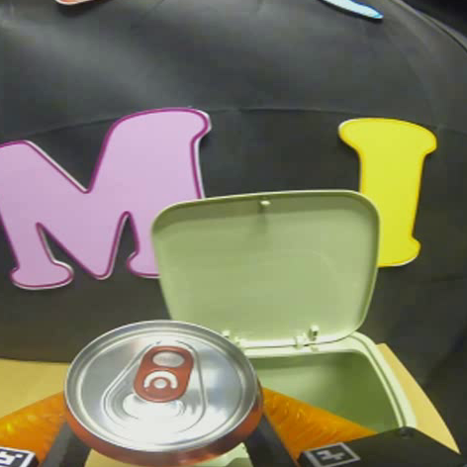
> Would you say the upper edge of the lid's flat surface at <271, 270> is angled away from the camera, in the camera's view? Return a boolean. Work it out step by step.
Normal (right, down, forward): (0.02, 0.30, -0.95)
Result: false
